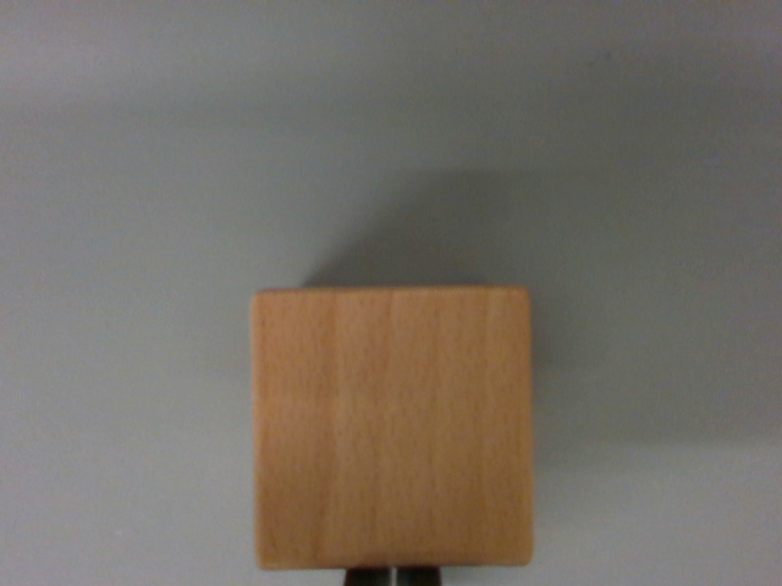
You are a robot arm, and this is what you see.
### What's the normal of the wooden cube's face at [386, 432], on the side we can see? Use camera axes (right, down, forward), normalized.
[0.00, 0.03, -1.00]

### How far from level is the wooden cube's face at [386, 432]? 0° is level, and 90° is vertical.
1 degree

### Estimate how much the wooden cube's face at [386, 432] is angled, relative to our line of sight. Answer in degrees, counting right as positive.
0

